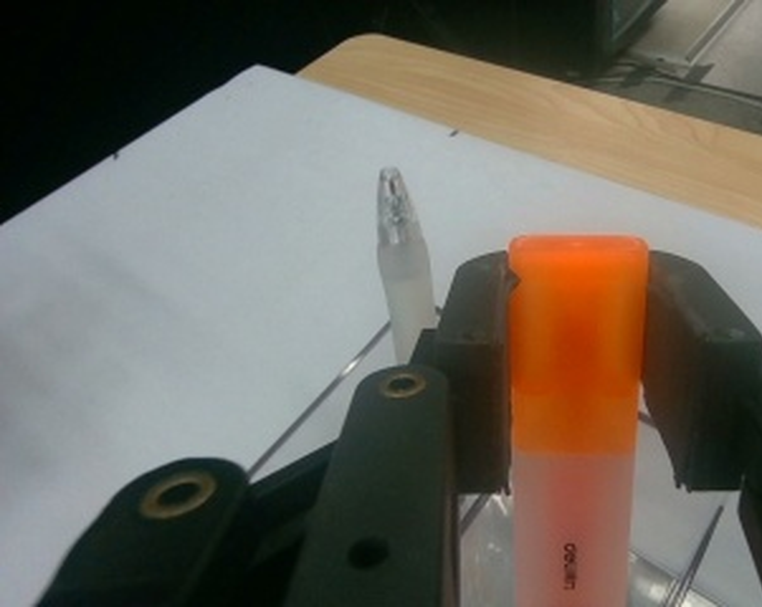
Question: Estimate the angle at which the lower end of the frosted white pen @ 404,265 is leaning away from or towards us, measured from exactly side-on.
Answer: Away by 14°.

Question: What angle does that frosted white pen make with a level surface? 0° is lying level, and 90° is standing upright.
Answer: 56°.

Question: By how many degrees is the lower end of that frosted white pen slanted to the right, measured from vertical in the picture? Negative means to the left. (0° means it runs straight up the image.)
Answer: 8

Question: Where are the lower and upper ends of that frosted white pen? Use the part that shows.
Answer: 418,360 and 390,167

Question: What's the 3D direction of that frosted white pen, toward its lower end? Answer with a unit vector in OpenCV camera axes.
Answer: x=0.15, y=0.94, z=0.30

